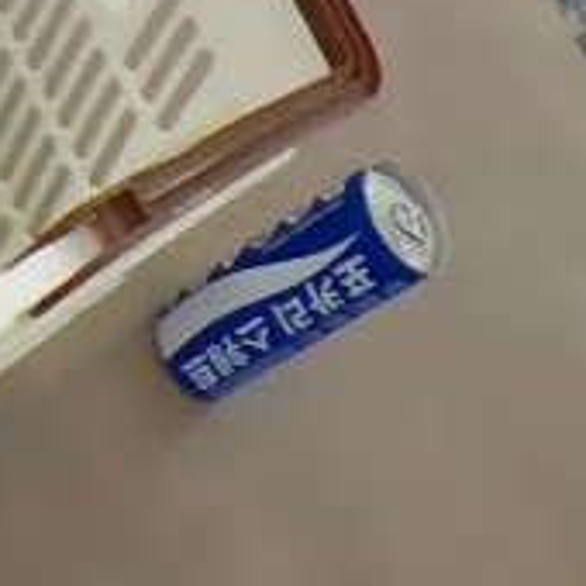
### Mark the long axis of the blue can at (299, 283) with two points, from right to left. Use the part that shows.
(432, 199) and (170, 370)

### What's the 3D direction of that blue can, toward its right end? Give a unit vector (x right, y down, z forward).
(0.72, -0.45, -0.53)

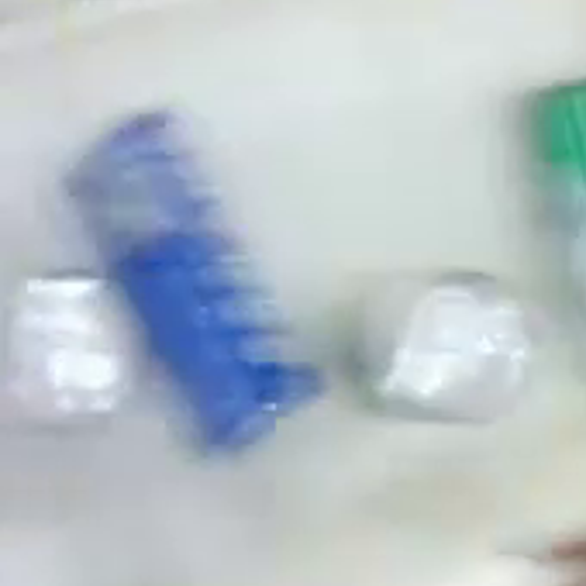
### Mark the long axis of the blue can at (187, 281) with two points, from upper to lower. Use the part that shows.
(111, 131) and (273, 427)

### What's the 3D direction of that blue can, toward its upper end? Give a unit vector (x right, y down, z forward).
(-0.53, -0.85, 0.06)

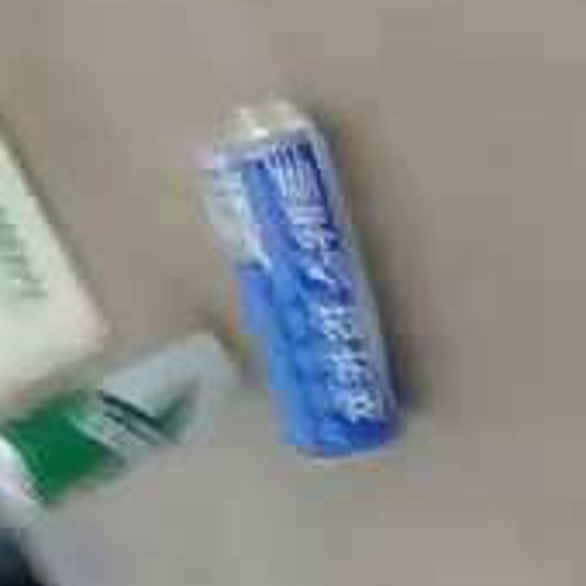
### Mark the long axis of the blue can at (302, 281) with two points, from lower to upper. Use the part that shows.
(351, 457) and (247, 108)

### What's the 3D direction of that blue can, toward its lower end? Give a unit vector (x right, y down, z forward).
(0.27, 0.94, 0.23)

